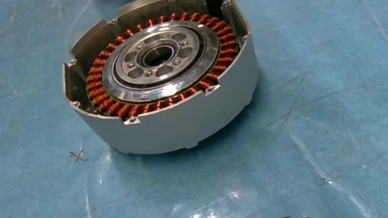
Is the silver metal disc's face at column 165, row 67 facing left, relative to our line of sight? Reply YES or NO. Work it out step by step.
Normal (right, down, forward): (-0.31, -0.67, -0.68)
Result: YES
